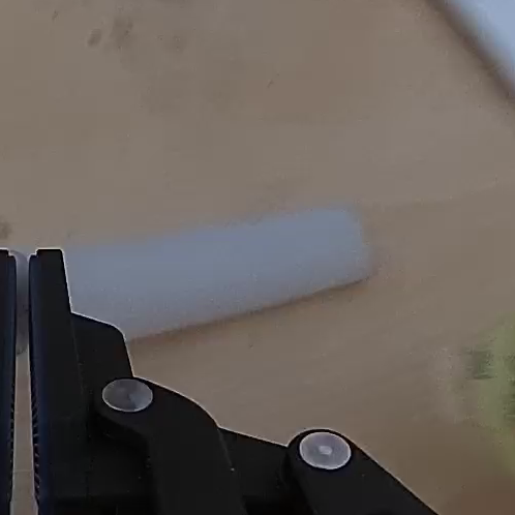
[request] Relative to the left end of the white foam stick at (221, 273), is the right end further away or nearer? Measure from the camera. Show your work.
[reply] Ends: right (369, 237); left (70, 300)
Axis, left to right (right, down, forward): (0.89, -0.18, 0.42)
Result: Further away.
